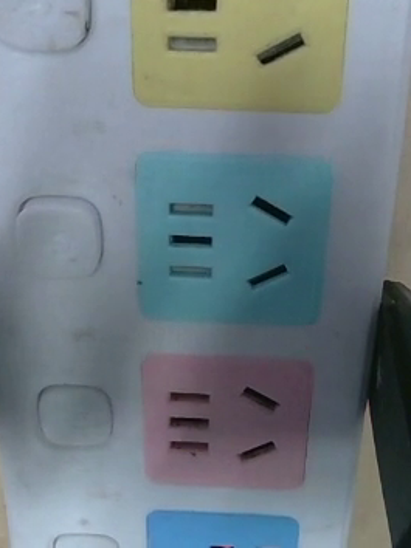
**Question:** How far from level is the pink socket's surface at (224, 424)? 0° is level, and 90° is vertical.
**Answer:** 3 degrees

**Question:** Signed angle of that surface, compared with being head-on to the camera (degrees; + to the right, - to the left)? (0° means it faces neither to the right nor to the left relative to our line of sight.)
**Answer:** -1

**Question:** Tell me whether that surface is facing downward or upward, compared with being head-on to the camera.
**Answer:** down

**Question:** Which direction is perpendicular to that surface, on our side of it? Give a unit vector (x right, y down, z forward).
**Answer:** x=-0.04, y=0.46, z=-0.89

